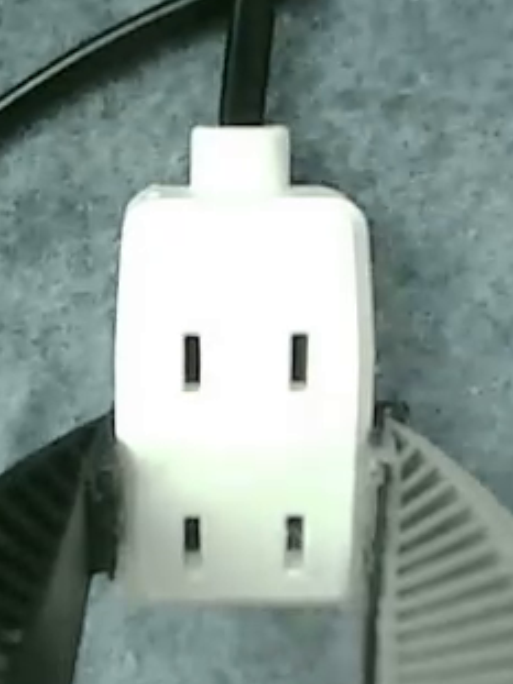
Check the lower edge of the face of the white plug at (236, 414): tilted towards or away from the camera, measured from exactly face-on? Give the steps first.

Normal (right, down, forward): x=-0.02, y=0.27, z=-0.96
Result: away

